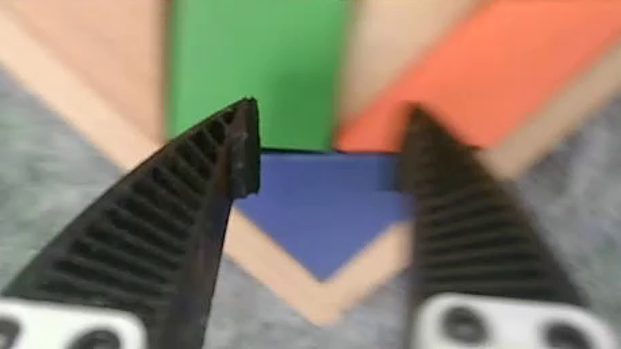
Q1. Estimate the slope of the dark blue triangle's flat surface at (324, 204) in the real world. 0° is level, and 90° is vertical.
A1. 3°.

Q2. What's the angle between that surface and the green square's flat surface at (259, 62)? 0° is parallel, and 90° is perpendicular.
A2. 3°.

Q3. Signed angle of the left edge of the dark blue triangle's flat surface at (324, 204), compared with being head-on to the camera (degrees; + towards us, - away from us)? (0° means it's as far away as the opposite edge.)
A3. 7

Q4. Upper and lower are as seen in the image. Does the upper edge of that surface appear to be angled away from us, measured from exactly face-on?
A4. No.

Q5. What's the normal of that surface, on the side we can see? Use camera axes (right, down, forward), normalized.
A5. (0.09, 0.51, -0.86)

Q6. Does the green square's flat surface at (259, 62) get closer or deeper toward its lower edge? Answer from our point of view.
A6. Deeper.

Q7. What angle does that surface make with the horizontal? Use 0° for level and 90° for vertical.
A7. 1°.

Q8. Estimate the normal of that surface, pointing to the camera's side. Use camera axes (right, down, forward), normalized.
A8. (0.06, 0.48, -0.88)

